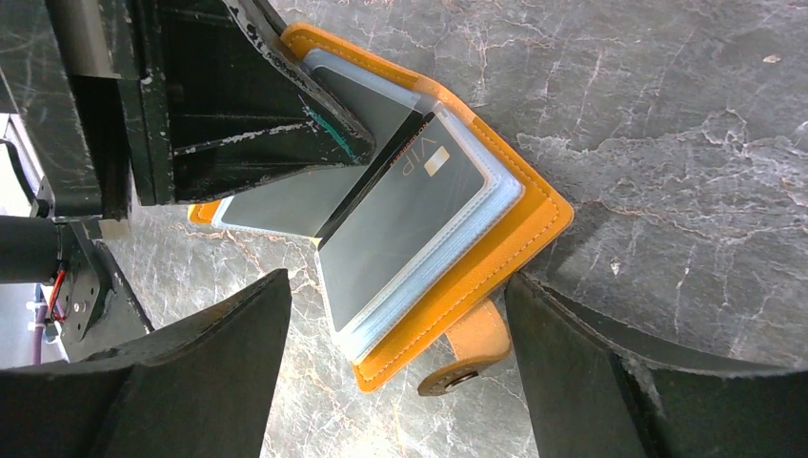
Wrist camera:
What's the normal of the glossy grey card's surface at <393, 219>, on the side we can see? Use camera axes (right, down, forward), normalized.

[-0.69, -0.36, -0.63]

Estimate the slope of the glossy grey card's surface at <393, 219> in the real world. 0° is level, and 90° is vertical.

22°.

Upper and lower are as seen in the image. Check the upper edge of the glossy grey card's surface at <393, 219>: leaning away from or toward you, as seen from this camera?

Away.

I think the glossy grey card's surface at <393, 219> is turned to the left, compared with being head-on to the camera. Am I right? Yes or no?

Yes.

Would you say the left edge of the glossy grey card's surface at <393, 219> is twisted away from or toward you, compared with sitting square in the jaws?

Away.

